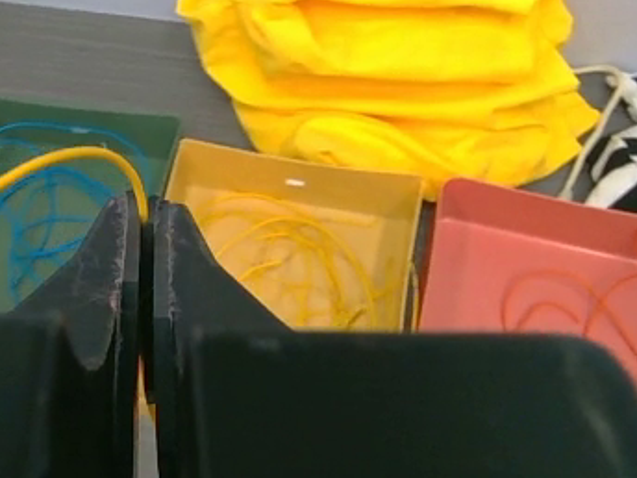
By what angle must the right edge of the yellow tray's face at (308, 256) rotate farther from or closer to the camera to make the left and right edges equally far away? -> turn it 2 deg closer to the camera
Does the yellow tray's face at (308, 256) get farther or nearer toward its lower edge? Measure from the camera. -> nearer
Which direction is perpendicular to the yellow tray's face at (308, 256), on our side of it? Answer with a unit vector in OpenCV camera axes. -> x=0.04, y=-0.43, z=-0.90
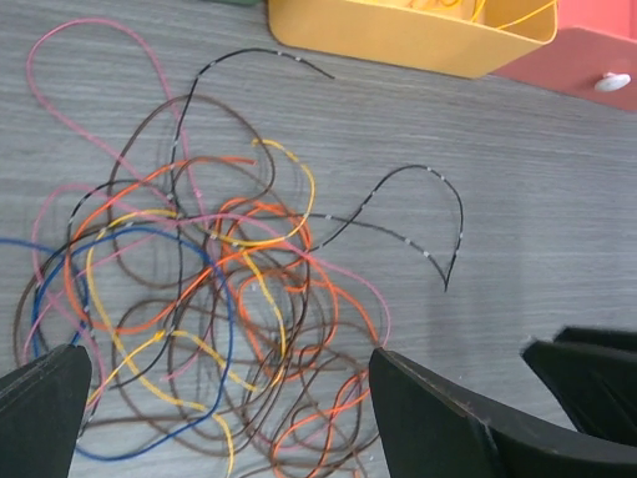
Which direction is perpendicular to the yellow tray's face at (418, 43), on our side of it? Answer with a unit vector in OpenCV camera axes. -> x=0.03, y=0.99, z=-0.10
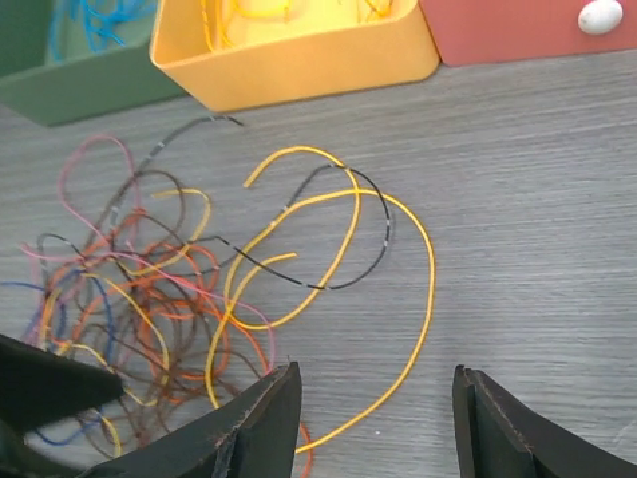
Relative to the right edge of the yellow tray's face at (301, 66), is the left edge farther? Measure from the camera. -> yes
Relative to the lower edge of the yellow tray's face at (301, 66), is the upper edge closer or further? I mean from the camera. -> closer
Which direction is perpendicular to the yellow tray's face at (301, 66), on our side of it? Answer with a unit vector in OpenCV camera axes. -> x=-0.08, y=0.95, z=-0.30
